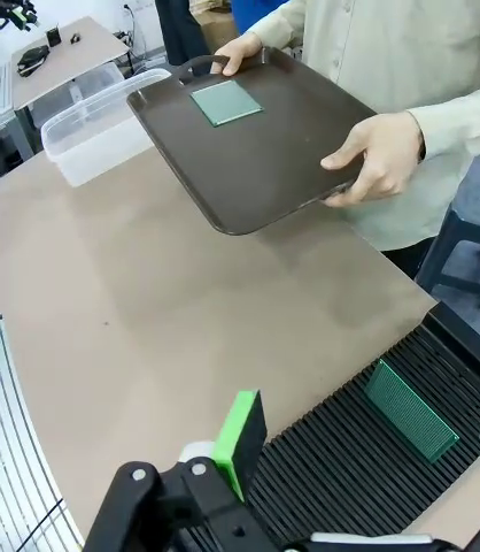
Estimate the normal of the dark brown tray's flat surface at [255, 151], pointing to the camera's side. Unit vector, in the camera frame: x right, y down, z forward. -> [-0.14, -0.57, -0.81]
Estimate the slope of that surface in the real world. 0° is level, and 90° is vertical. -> 2°
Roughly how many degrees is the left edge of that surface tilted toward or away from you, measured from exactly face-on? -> 7° away from me
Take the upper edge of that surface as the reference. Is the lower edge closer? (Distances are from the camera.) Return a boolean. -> true
